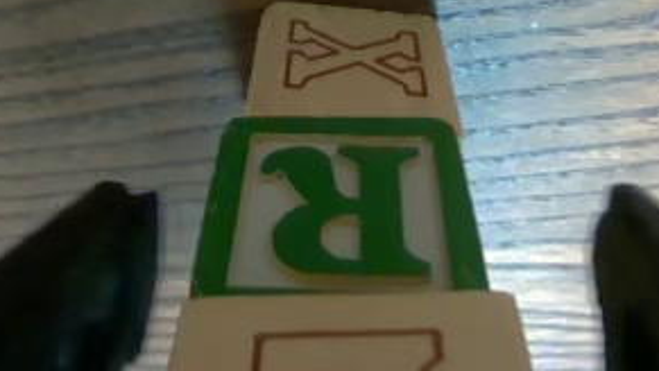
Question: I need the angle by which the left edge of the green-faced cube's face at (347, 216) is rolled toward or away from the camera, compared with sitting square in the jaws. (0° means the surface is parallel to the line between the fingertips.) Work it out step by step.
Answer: Normal (right, down, forward): [0.01, -0.73, -0.69]
Line between the fingertips: [1.00, 0.01, -0.03]
Result: toward the camera by 1 degree

